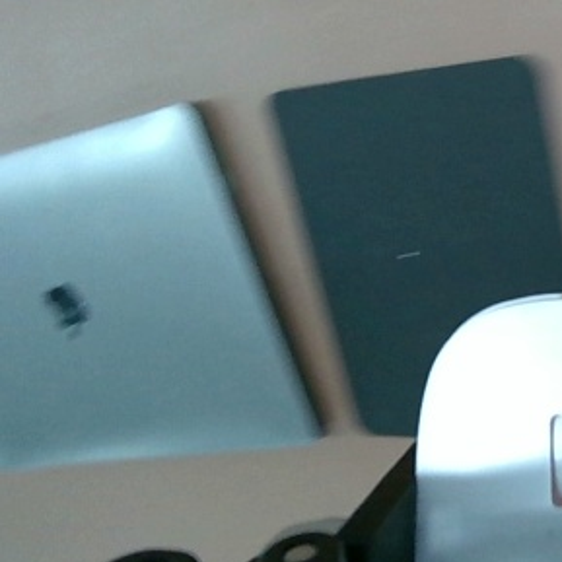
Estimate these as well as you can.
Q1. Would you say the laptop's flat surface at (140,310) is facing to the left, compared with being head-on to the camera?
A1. yes

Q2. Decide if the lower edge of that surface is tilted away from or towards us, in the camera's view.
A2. away

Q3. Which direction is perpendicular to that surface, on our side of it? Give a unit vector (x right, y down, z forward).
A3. [-0.63, 0.38, -0.68]

